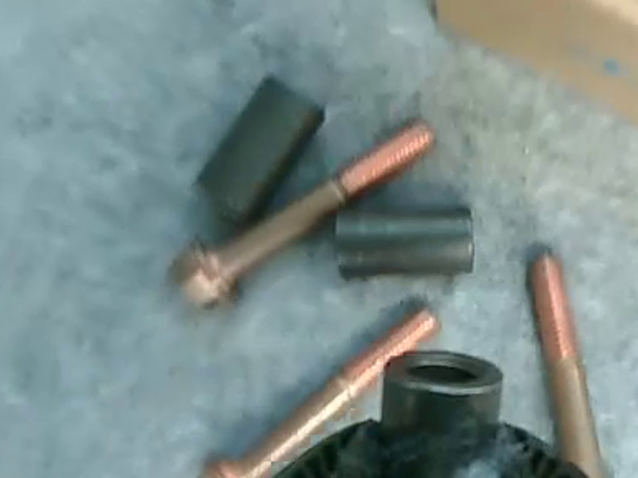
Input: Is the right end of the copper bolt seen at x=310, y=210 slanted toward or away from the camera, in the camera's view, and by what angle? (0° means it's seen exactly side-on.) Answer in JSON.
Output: {"direction": "away", "degrees": 2}
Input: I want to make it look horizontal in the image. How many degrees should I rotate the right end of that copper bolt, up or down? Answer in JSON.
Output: {"turn": "down", "degrees": 33}
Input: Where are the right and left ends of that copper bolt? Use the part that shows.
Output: x=431, y=131 and x=182, y=292
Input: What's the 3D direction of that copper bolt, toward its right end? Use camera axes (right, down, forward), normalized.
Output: [0.83, -0.56, 0.03]
